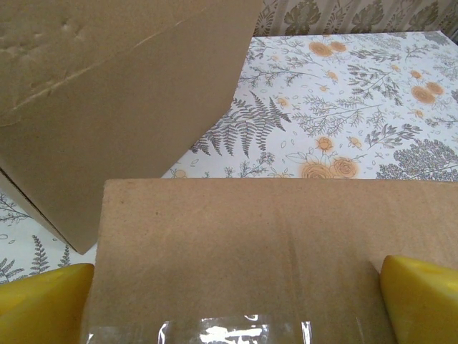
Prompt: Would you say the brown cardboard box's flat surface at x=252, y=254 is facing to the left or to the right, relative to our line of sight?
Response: Right.

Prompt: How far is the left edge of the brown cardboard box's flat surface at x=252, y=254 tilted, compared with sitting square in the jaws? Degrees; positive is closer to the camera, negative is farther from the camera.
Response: 11

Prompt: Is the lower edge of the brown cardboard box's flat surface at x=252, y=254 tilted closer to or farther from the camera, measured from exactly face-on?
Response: Closer.

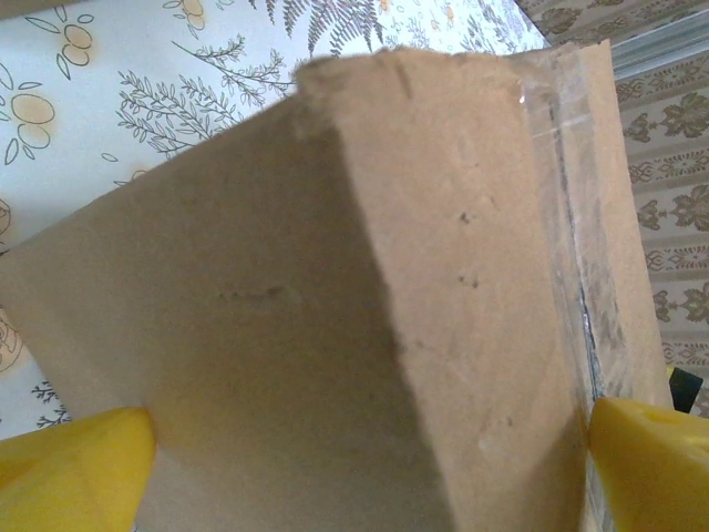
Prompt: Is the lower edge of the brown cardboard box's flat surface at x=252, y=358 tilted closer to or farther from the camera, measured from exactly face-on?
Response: Farther.

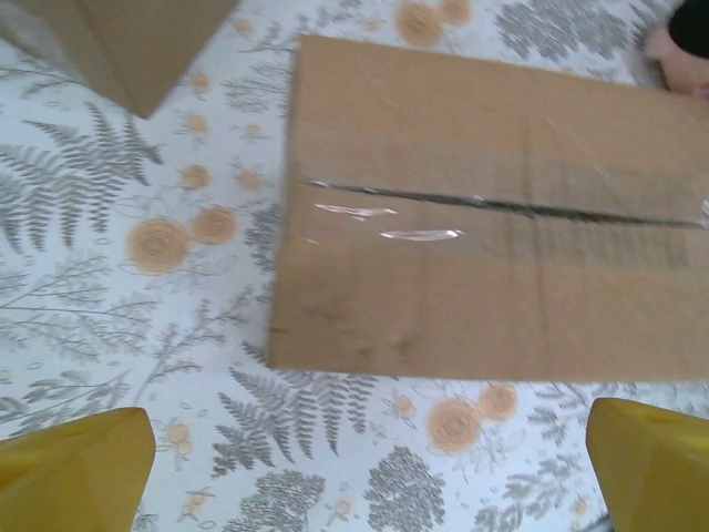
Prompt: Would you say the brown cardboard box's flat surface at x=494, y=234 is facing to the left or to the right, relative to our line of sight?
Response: Right.

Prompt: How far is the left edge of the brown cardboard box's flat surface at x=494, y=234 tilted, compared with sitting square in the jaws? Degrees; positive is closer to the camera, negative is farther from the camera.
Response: 12

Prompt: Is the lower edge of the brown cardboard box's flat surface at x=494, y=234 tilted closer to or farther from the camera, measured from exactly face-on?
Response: Closer.

